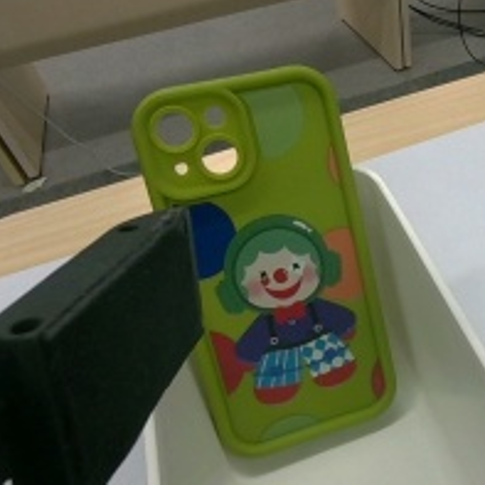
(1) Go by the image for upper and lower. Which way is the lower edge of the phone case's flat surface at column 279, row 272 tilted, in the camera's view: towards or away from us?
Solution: away from us
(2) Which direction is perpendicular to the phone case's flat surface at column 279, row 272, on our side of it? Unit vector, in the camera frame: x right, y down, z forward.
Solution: x=0.01, y=0.23, z=-0.97
